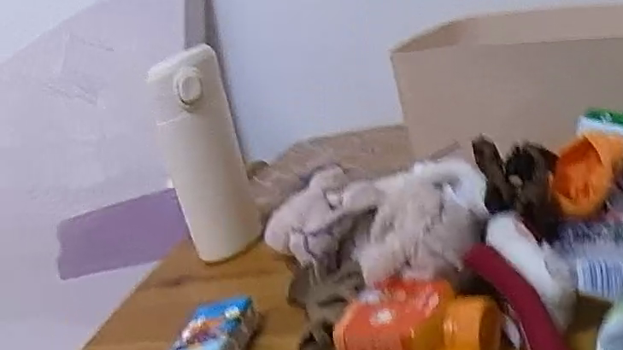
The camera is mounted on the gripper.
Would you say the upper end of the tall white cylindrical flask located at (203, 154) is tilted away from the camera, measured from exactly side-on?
No

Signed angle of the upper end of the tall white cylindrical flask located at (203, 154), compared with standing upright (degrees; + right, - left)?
3

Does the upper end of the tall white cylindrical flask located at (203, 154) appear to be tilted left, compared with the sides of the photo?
Yes

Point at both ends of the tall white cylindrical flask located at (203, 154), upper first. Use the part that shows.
(182, 51) and (231, 256)

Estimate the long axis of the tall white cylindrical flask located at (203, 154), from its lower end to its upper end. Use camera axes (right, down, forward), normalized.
[-0.23, -0.91, -0.33]

